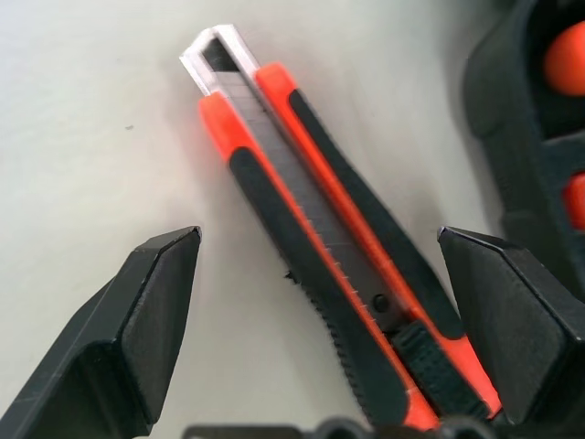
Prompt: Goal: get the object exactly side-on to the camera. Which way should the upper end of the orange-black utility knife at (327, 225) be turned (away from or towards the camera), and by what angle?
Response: turn it towards the camera by 3 degrees

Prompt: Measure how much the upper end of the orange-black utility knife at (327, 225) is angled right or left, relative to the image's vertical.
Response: left by 33 degrees

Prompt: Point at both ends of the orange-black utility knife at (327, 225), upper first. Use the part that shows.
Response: (200, 33) and (463, 433)

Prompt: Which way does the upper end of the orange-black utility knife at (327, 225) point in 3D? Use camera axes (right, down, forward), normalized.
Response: (-0.54, -0.84, 0.11)

